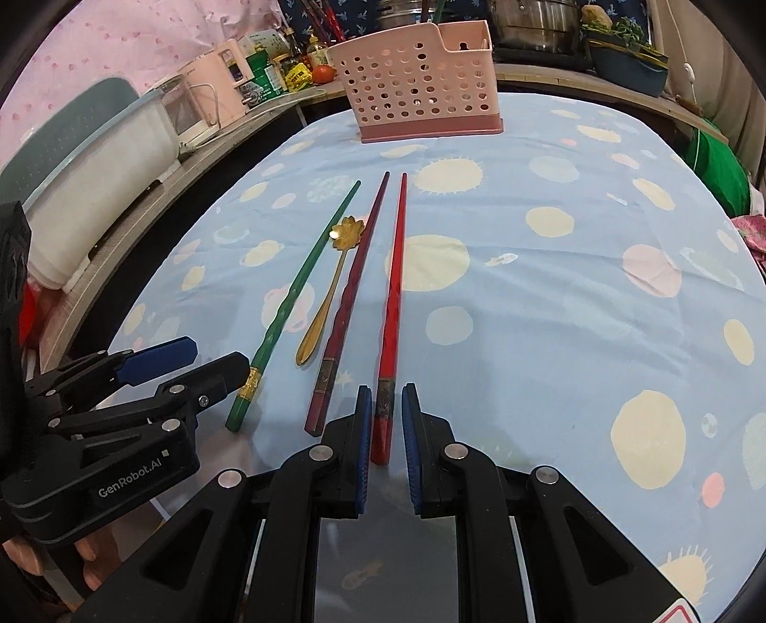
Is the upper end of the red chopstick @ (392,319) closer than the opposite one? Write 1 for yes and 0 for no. 0
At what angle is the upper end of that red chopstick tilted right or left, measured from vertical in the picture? right by 5°
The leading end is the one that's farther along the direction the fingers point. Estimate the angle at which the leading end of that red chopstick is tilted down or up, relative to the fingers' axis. up by 41°
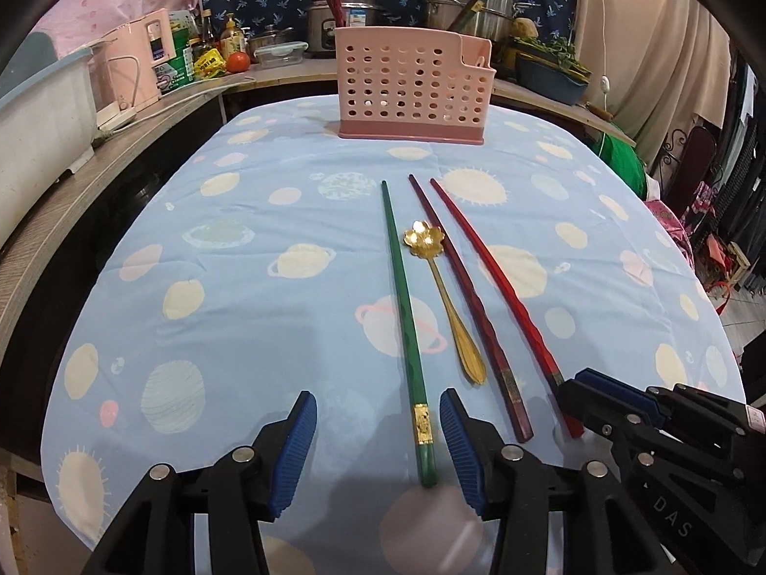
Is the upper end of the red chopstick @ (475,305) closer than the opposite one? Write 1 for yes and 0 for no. 0
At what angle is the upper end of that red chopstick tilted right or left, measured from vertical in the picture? left by 23°
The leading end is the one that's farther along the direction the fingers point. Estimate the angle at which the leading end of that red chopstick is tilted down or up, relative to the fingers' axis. up by 40°
